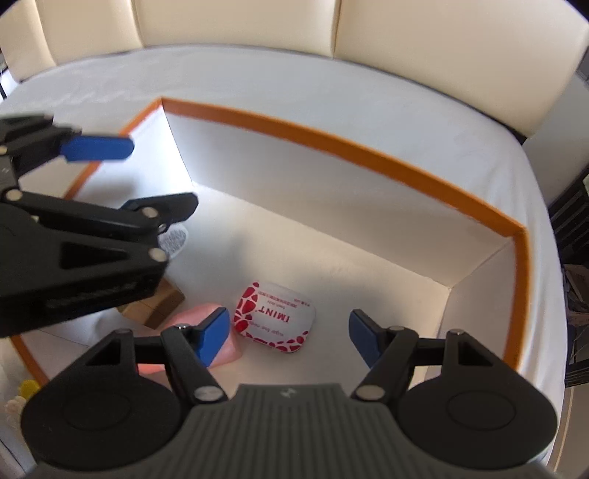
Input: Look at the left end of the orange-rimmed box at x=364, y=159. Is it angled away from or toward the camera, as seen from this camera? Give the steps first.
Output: Ends: left x=127, y=97; right x=576, y=278
Axis, right to left (right, down, forward): (-0.90, -0.40, 0.20)
Result: Away.
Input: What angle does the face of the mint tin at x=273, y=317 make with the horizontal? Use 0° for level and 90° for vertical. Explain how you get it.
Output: Normal (right, down, forward): (0.10, -0.51, -0.85)
Up: (0.05, -0.47, -0.88)
Result: 4 degrees.
